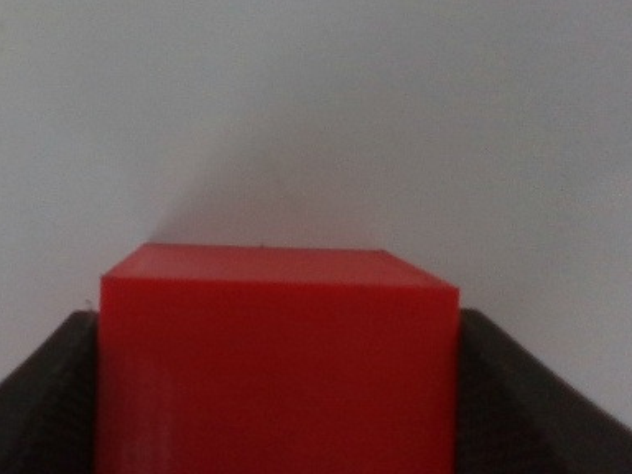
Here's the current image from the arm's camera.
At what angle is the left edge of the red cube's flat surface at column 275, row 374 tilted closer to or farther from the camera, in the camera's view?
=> 6° closer
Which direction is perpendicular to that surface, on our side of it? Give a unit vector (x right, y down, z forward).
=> x=0.16, y=-0.02, z=-0.99
